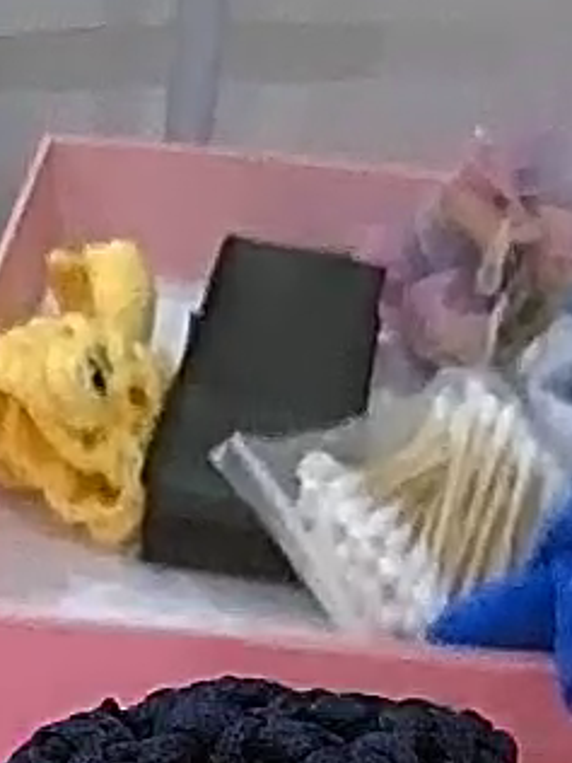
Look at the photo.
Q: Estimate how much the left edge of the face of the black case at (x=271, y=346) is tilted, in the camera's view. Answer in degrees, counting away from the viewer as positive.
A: -6
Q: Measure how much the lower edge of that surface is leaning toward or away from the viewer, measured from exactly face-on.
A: 59 deg toward
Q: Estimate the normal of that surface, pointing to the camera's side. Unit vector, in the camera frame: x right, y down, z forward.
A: (0.06, -0.85, -0.53)
